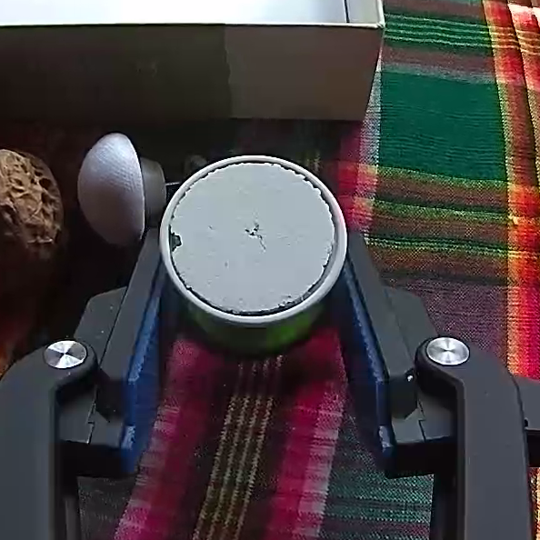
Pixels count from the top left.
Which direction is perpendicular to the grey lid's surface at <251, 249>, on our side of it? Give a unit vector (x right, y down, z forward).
[0.02, -0.34, -0.94]

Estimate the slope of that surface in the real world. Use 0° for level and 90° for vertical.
2 deg

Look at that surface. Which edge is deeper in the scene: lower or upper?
Upper

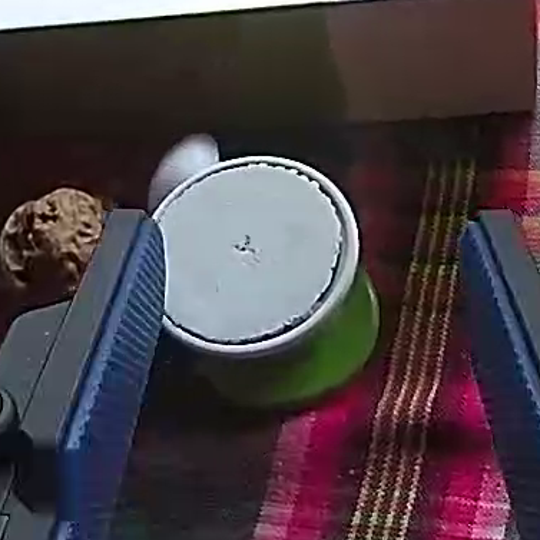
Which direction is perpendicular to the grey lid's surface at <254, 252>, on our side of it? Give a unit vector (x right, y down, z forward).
[-0.23, -0.43, -0.87]

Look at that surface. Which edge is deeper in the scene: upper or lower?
Upper

